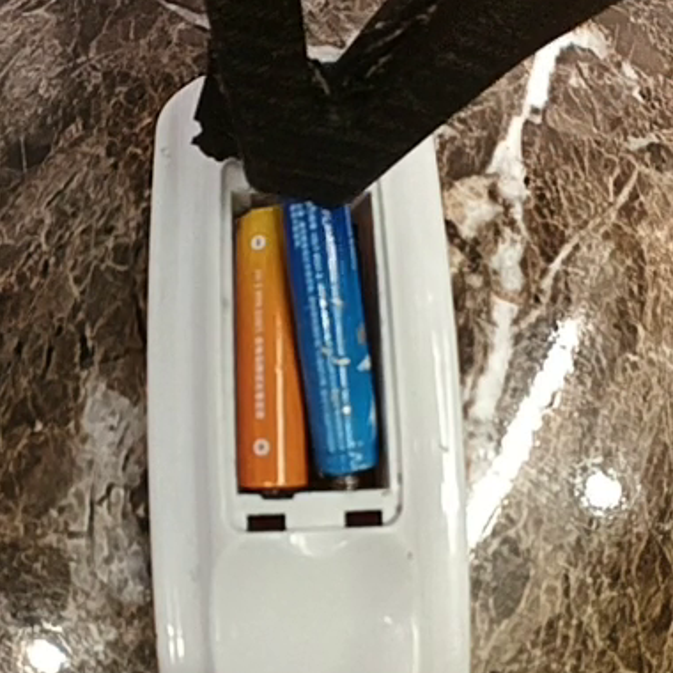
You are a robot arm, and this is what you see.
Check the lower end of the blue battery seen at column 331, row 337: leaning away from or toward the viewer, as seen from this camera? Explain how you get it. Ends: lower column 350, row 475; upper column 311, row 199
Axis, upper to lower (right, down, forward): (0.14, 0.98, -0.15)
Result: Toward the viewer
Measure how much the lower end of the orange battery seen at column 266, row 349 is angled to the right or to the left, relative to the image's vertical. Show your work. Ends: lower column 275, row 490; upper column 258, row 208
Result: To the right by 3°
